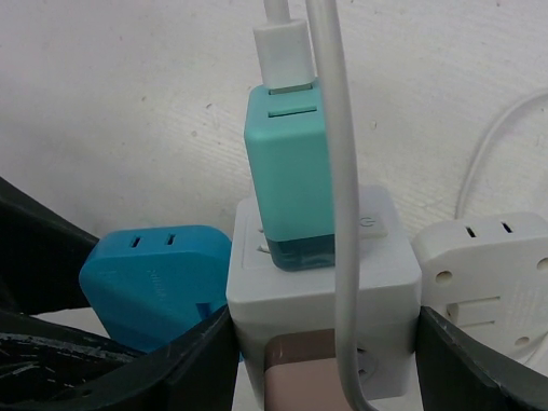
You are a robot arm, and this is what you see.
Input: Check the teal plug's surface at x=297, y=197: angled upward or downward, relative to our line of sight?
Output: downward
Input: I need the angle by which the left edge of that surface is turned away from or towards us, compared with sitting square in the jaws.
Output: towards us by 4°
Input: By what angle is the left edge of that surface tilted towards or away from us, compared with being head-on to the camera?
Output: 0°
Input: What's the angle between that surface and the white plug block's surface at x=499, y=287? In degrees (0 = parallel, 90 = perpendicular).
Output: 1°
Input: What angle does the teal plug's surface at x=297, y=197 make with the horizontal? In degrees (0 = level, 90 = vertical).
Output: 42°
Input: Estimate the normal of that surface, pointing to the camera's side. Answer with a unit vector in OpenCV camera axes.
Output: (-0.04, 0.51, -0.86)
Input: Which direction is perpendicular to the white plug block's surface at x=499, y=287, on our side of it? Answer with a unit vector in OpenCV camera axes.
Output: (-0.03, 0.49, -0.87)
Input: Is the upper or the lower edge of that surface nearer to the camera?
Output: the upper edge
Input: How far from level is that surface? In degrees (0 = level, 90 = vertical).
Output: 42°
